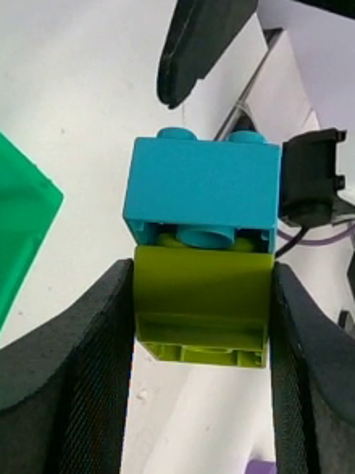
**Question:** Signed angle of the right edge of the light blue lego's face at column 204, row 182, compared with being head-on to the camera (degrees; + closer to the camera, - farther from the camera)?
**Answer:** 4

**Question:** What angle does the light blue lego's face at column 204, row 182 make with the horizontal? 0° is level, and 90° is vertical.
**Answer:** 66°.

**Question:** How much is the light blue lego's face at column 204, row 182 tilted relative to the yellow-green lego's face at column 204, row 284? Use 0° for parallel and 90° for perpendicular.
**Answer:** 30°.

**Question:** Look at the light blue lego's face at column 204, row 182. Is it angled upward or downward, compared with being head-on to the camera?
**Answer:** Up.

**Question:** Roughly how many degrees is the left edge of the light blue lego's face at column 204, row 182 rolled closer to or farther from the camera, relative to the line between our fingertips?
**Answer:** 1° farther.

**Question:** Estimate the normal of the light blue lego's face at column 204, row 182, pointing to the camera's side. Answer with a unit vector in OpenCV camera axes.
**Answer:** (-0.10, -0.30, -0.95)

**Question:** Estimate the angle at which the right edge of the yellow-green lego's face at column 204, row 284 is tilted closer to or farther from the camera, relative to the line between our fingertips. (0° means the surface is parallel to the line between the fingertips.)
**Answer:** 0°.

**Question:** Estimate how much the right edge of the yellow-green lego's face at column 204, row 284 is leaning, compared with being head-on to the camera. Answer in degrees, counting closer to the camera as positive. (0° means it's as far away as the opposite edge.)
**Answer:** 3

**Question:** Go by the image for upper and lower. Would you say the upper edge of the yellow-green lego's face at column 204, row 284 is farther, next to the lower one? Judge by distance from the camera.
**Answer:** No.

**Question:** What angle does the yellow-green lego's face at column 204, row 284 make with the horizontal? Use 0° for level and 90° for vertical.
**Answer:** 65°.

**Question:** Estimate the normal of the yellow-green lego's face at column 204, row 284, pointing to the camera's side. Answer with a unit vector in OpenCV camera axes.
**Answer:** (-0.09, 0.22, -0.97)

